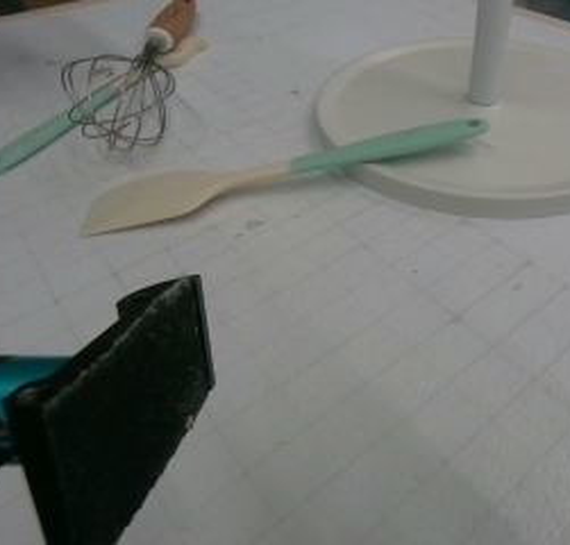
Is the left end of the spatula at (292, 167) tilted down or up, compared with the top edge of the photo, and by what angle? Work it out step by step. Ends: left (75, 215); right (487, 125)
Result: 12° down
